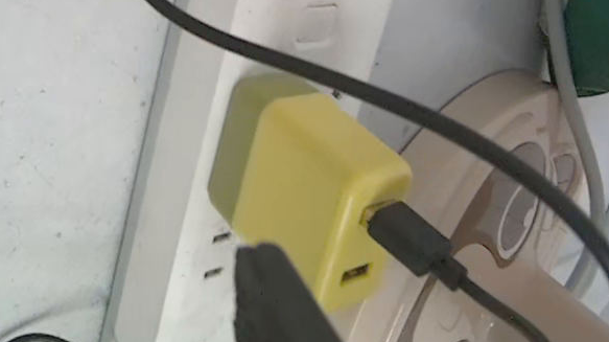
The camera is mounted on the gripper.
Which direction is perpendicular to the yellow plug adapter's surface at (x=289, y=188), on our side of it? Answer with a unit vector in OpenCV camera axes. (-0.65, 0.18, -0.74)
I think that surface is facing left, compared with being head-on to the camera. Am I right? yes
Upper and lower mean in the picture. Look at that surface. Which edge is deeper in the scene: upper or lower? the lower edge
